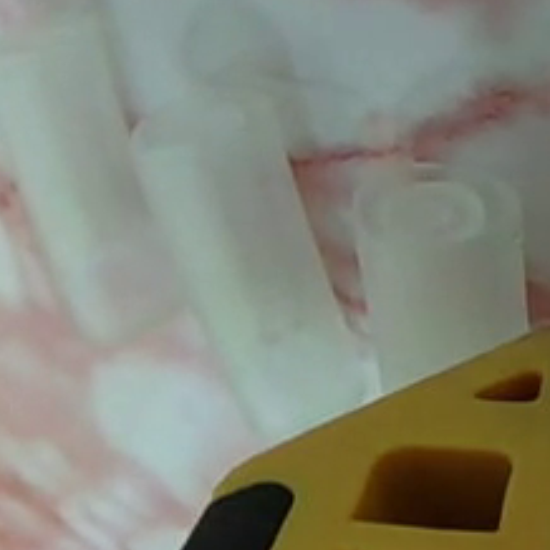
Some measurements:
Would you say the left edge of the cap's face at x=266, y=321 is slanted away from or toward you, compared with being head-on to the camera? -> Away
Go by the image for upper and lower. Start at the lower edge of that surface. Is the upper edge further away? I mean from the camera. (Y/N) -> N
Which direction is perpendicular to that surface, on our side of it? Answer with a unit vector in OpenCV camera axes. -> (-0.36, 0.66, -0.66)
